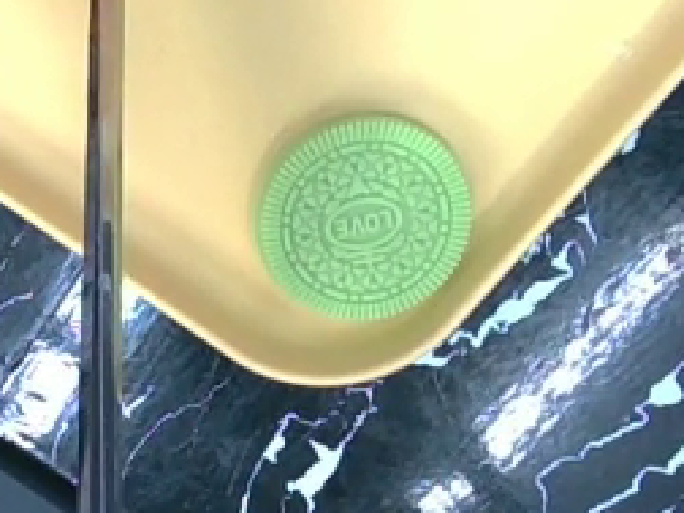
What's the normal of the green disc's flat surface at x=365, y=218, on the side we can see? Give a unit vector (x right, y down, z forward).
x=0.07, y=0.21, z=-0.98
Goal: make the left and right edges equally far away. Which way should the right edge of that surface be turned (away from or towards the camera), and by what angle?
Turn it towards the camera by 5°
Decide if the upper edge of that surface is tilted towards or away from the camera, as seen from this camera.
Towards the camera
